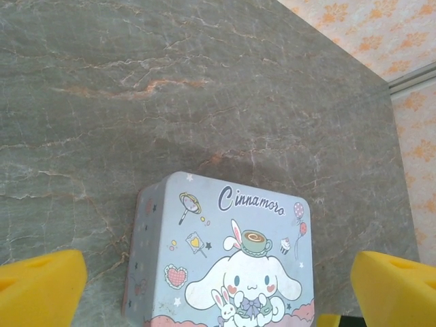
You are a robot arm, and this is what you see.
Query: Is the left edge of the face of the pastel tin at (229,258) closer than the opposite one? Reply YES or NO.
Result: YES
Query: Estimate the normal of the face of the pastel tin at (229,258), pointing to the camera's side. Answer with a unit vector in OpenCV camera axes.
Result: (0.57, -0.22, -0.79)
